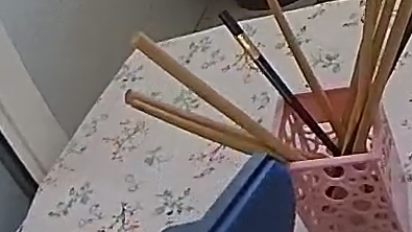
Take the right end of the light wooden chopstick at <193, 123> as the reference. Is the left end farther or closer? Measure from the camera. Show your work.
Ends: left <124, 96>; right <263, 149>
Axis, right to left (right, down, forward): x=-0.74, y=-0.26, z=-0.62
Result: closer
